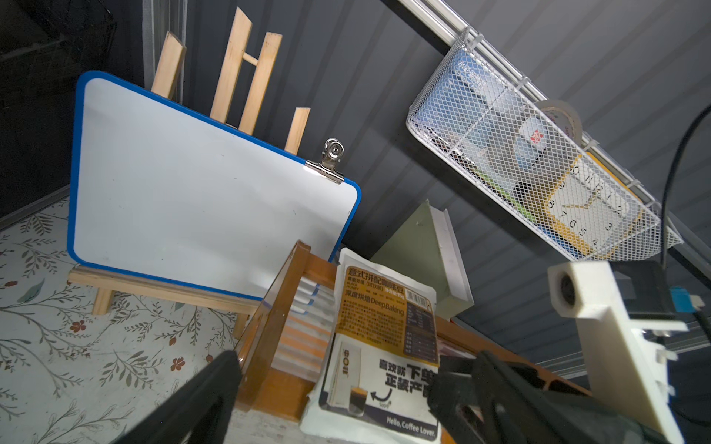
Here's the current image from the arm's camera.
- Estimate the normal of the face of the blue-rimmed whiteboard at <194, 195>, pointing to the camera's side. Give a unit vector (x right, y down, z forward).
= (0.20, 0.48, -0.86)
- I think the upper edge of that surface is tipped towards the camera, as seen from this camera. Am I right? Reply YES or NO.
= YES
